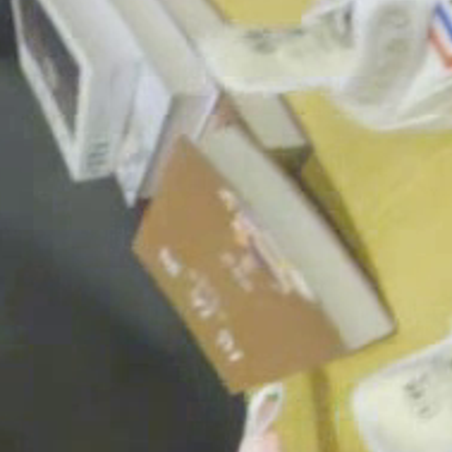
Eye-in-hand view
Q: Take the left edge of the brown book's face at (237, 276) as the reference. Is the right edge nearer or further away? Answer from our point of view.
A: Nearer.
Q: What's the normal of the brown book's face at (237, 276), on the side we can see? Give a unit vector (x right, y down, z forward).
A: (-0.82, 0.42, -0.39)
